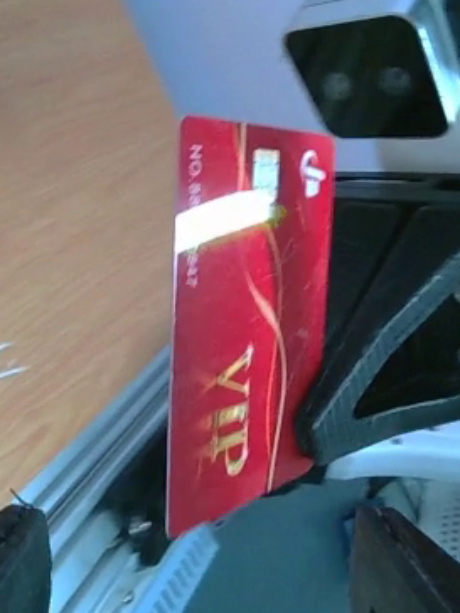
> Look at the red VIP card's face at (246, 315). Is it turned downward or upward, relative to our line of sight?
downward
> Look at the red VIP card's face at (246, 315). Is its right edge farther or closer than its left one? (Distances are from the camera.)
farther
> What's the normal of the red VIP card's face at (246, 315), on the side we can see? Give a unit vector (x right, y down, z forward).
x=0.74, y=0.13, z=-0.66
